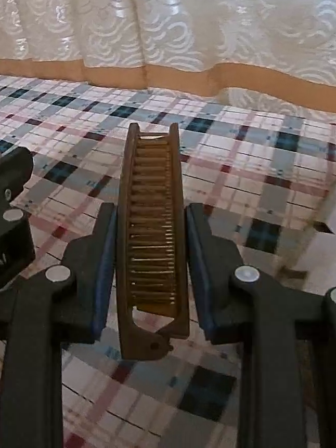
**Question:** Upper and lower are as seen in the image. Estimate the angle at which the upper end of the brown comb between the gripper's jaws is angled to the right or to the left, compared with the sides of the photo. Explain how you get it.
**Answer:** Ends: upper (151, 123); lower (154, 360)
Result: 1° left

